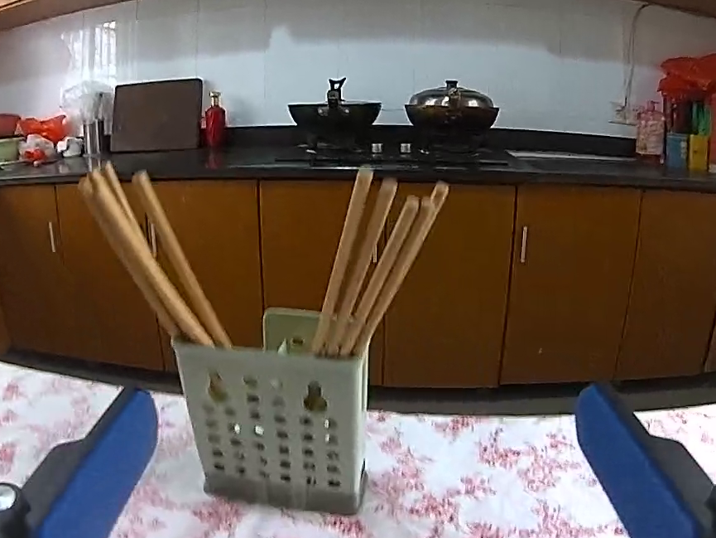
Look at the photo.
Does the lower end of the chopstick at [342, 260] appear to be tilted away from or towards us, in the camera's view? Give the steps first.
Ends: lower [316, 354]; upper [368, 166]
Axis, upper to lower (right, down, forward): x=-0.22, y=0.71, z=0.67
Result: away from us
